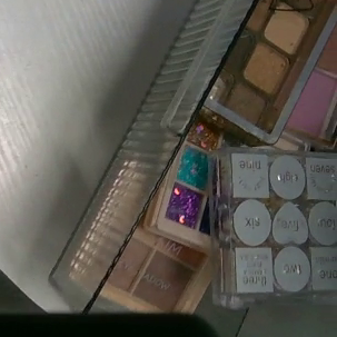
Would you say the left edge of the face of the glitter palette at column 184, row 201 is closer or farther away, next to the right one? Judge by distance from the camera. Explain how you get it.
Normal (right, down, forward): x=0.64, y=-0.09, z=-0.77
Result: closer
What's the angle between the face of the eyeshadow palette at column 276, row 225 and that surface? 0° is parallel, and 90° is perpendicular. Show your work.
Normal (right, down, forward): x=0.59, y=-0.12, z=-0.80
Other normal: x=0.64, y=-0.09, z=-0.77
Result: 4°
